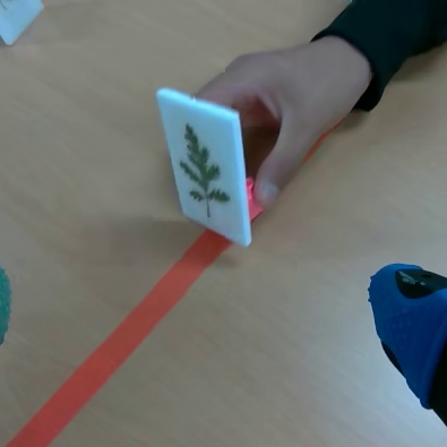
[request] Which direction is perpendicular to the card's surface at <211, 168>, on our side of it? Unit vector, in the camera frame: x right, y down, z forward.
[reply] (-0.58, 0.59, -0.57)
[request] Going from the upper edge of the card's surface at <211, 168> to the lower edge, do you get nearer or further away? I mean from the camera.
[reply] further away
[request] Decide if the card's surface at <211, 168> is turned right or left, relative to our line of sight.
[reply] left
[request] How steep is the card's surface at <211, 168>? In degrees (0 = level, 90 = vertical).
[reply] 76 degrees
